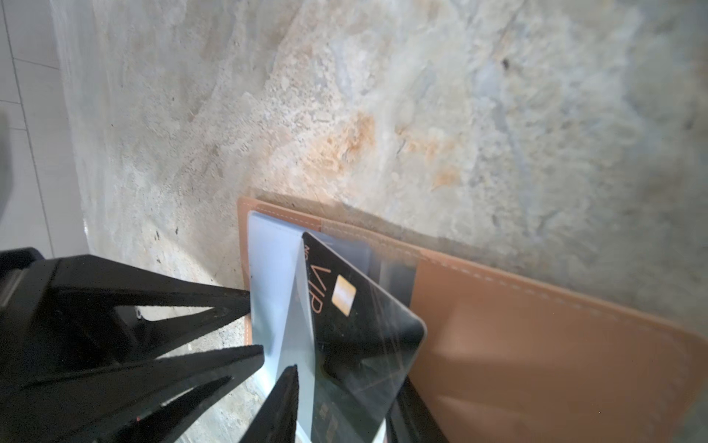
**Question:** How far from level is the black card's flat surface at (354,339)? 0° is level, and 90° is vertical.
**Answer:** 9°

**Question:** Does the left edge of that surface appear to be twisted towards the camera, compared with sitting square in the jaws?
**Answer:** no

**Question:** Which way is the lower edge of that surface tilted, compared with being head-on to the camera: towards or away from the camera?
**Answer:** away

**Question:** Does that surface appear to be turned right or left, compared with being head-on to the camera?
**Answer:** left

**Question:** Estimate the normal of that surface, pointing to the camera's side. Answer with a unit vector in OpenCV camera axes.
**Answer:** [-0.69, 0.08, -0.72]

